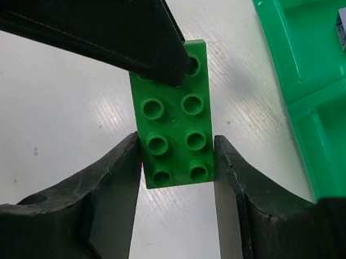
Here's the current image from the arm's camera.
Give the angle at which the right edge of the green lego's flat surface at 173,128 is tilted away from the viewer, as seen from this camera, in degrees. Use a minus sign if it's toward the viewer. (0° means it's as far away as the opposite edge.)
0

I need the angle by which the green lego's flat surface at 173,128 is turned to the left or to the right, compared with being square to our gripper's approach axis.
To the right by 4°.

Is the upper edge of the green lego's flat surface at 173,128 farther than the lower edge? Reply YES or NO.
NO

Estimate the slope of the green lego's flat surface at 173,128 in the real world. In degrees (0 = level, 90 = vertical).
36°.

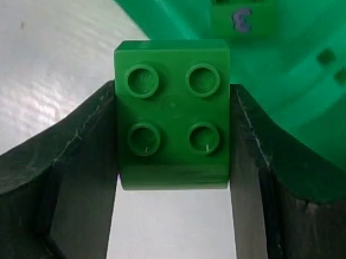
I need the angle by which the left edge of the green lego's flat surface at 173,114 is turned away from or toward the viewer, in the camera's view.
Away from the viewer by 4°.

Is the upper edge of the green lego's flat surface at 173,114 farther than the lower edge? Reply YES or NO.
NO

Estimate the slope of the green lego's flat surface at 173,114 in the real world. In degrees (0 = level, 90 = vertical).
5°.

